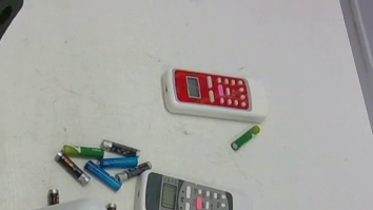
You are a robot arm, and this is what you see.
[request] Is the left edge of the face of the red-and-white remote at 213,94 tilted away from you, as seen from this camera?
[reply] no
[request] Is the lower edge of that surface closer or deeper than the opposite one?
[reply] closer
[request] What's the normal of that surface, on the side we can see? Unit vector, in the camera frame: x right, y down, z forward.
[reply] [0.48, -0.49, -0.72]
